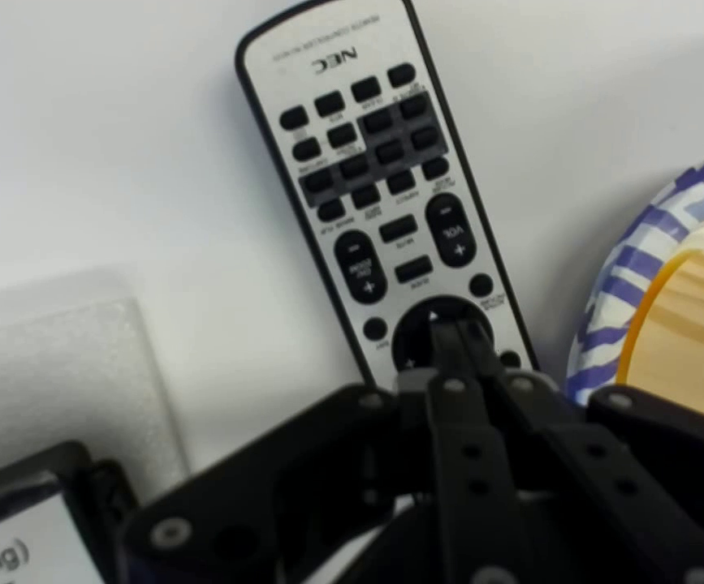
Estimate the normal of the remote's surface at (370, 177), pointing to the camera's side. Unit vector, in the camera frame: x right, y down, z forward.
(0.11, 0.18, -0.98)

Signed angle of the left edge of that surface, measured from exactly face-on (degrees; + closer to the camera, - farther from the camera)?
8

